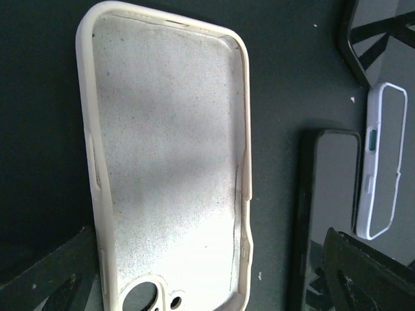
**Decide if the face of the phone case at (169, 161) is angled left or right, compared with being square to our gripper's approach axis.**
right

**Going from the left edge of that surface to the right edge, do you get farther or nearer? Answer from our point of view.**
farther

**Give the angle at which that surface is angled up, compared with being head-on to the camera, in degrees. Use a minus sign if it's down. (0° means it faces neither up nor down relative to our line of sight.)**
-8

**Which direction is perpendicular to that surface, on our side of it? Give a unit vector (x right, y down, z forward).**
[0.60, 0.10, -0.79]

